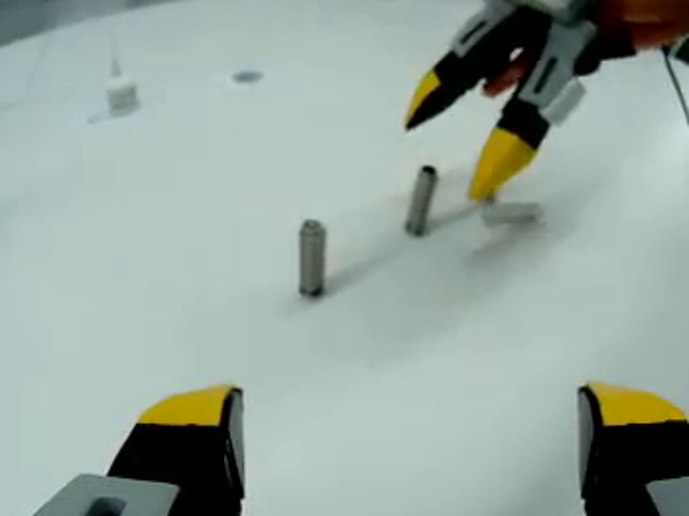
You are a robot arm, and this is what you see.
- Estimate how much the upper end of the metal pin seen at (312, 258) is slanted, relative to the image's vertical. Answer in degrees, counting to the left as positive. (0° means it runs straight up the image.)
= -2
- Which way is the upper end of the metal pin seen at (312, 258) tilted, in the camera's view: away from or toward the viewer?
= Toward
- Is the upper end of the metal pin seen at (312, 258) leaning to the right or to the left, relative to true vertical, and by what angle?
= Right by 1 deg
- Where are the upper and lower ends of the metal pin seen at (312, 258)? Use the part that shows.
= (313, 221) and (311, 296)
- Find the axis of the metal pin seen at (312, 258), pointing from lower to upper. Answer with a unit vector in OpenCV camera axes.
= x=0.08, y=-0.68, z=-0.73
